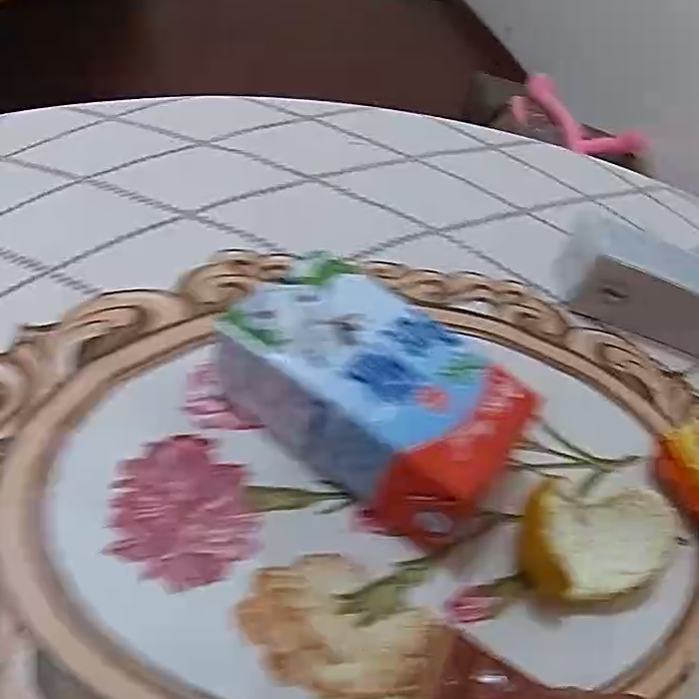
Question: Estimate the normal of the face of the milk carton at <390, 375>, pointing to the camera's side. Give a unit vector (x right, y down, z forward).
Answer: [0.20, -0.64, -0.74]

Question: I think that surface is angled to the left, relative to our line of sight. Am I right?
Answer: no

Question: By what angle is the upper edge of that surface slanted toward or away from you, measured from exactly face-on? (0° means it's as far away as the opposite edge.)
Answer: 39 degrees away from me

